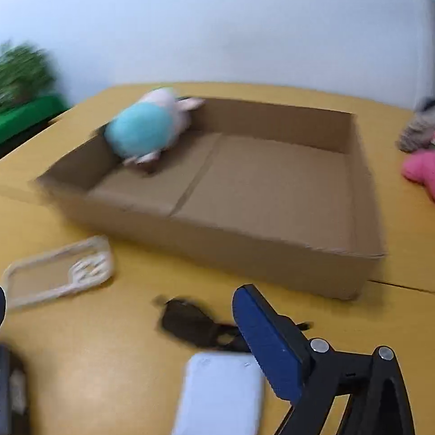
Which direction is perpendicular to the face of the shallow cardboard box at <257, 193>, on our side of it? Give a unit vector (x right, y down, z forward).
[0.00, -0.74, -0.67]

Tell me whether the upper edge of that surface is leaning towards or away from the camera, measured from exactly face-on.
Away

